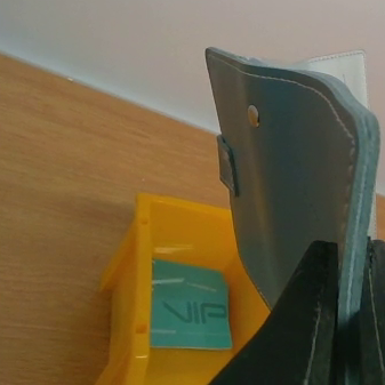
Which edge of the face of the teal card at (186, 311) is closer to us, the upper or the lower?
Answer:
the lower edge
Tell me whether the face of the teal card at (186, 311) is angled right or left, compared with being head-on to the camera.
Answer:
right
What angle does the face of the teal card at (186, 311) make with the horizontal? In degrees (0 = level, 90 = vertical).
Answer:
1 degree
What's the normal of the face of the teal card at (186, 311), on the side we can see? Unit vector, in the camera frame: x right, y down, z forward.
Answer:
x=0.40, y=-0.69, z=-0.59
